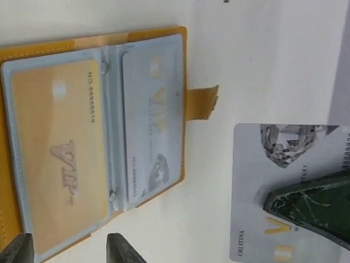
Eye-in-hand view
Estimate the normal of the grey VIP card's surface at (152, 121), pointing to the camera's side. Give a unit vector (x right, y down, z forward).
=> (0.85, 0.13, -0.52)
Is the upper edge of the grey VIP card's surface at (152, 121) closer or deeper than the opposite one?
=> closer
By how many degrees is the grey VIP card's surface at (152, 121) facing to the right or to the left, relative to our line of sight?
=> right by 55 degrees
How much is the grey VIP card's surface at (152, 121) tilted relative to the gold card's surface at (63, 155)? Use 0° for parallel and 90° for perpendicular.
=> 1 degree
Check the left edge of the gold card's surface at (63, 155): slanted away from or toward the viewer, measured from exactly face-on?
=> toward
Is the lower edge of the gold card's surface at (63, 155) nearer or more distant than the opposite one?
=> more distant
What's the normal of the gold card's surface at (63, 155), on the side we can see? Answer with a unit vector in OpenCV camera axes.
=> (0.85, 0.11, -0.51)
